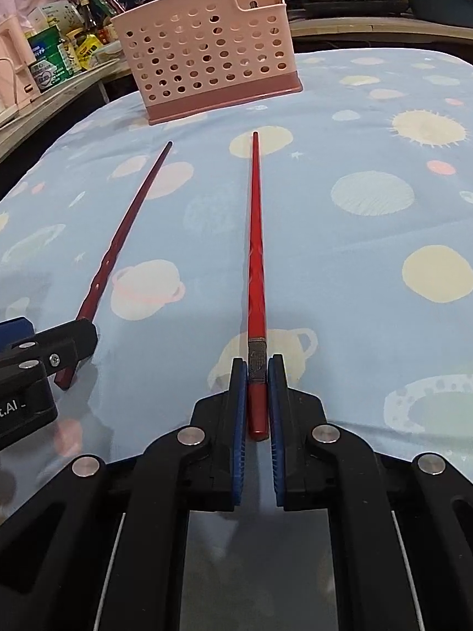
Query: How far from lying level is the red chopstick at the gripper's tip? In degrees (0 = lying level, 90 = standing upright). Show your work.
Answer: Ends: upper x=255, y=131; lower x=258, y=440
Axis, lower to upper (right, down, forward): x=0.03, y=-0.79, z=0.62
Up: x=-0.26, y=-0.57, z=-0.78
Result: 2°.
